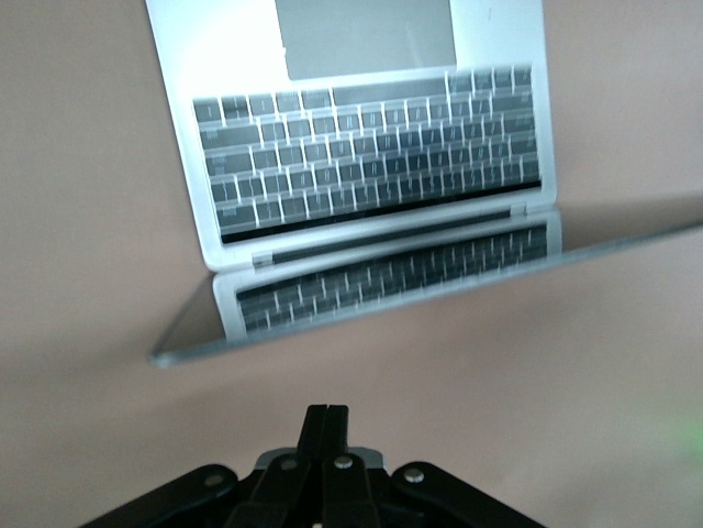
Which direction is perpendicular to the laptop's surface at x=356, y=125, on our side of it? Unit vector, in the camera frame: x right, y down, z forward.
x=0.26, y=0.14, z=-0.96
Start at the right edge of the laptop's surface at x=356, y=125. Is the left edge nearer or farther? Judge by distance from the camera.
nearer
